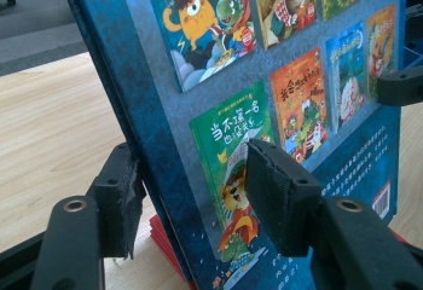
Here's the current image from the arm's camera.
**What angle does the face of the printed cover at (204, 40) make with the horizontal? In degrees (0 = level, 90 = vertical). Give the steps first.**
Normal (right, down, forward): (0.64, 0.14, -0.76)
Up: (0.25, -0.61, -0.75)
Result: 50°.

